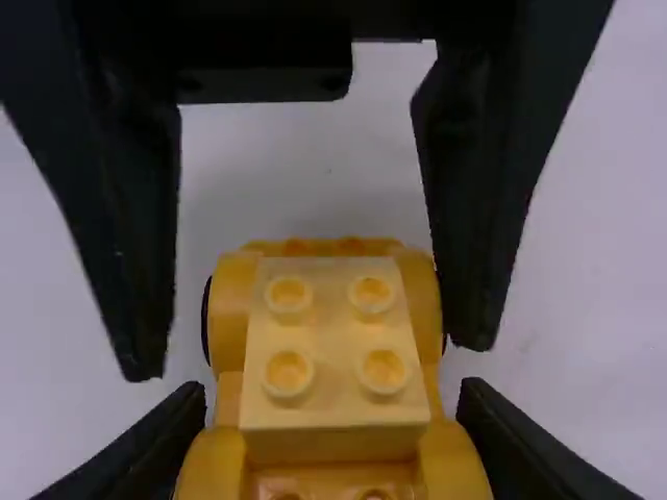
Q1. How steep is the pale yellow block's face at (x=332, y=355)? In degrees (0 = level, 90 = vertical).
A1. 4 deg

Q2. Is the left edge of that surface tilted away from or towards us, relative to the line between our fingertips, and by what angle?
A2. 2 deg towards

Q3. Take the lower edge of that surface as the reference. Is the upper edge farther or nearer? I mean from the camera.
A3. Farther

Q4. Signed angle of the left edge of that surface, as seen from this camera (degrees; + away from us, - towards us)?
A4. -1

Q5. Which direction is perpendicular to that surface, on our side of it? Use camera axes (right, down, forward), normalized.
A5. [0.02, -0.60, -0.80]

